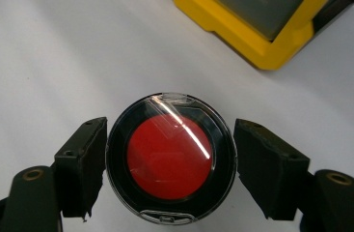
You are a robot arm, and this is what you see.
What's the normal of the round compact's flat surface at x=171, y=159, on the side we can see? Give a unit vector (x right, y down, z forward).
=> [0.11, -0.27, -0.96]
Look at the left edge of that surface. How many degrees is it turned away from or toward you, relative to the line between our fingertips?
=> Away by 2 degrees.
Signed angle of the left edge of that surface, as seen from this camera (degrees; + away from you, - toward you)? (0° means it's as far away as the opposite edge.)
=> -5
